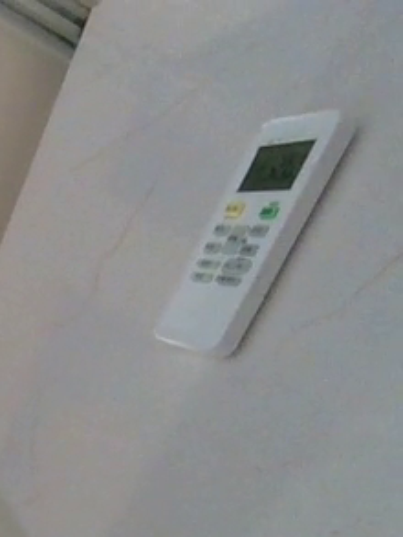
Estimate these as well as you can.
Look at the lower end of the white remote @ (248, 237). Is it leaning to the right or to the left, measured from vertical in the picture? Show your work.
Ends: lower (190, 351); upper (317, 105)
Result: left
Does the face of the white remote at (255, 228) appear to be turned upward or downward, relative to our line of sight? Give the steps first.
Normal (right, down, forward): [-0.68, -0.43, -0.59]
Result: up
